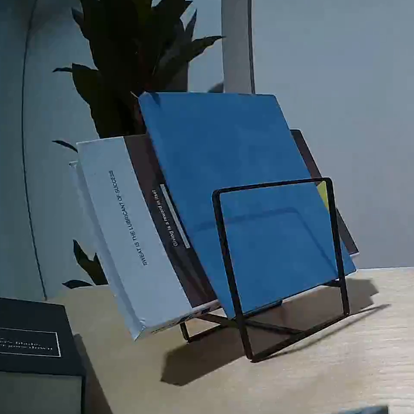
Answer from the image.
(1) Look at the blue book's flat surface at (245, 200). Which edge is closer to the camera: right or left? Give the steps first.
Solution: Normal (right, down, forward): x=0.36, y=-0.45, z=-0.82
Result: Left.
